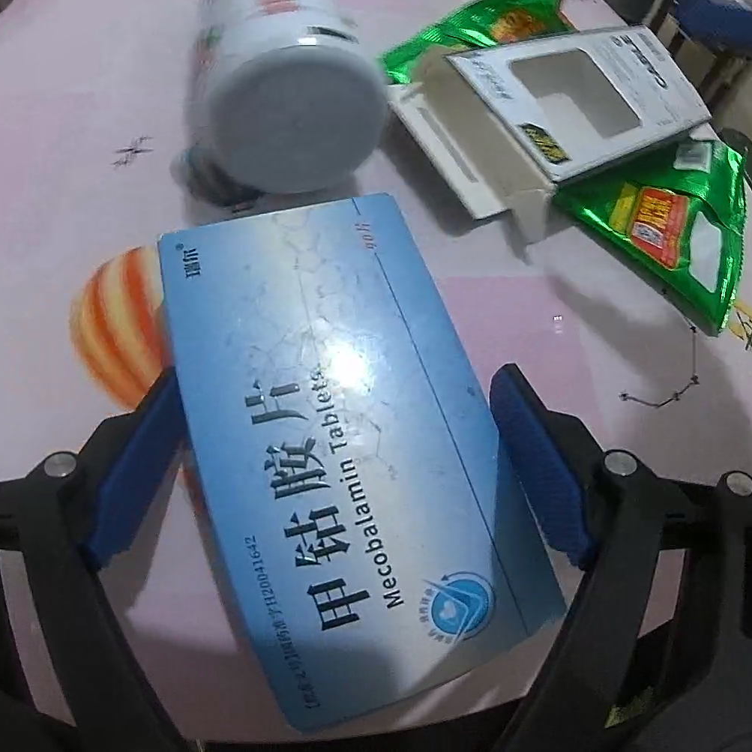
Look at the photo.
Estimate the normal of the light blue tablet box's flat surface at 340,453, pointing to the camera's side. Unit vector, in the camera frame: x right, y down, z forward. (0.17, -0.30, -0.94)
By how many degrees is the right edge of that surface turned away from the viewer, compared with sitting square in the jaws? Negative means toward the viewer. 5
